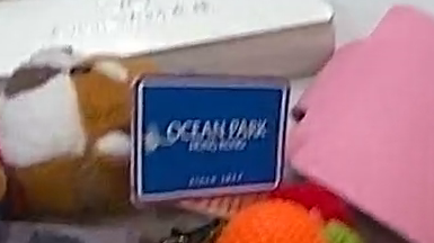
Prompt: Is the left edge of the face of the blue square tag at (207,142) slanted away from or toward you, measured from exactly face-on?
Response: Toward

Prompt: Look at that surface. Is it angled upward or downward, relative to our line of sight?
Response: Down

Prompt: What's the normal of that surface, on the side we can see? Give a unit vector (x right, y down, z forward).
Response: (0.62, 0.11, -0.78)

